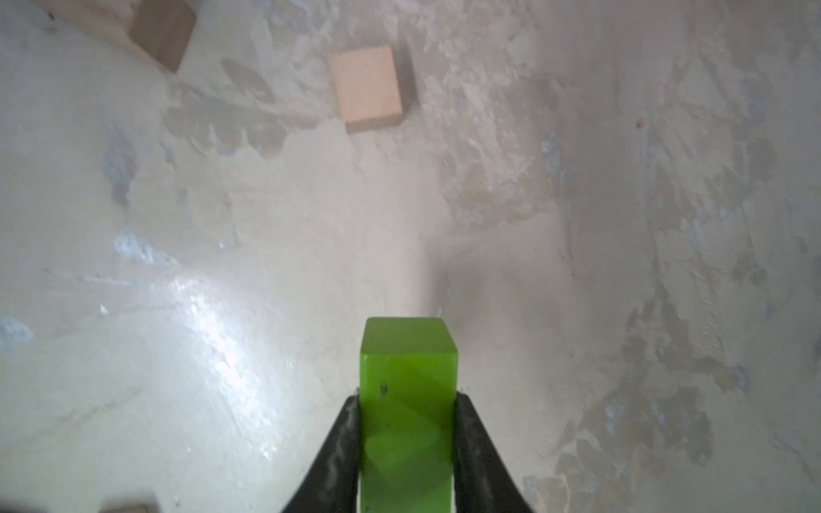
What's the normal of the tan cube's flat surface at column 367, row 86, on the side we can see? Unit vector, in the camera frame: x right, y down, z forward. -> [0.13, 0.10, -0.99]
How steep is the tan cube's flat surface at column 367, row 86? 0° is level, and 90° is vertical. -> 1°.
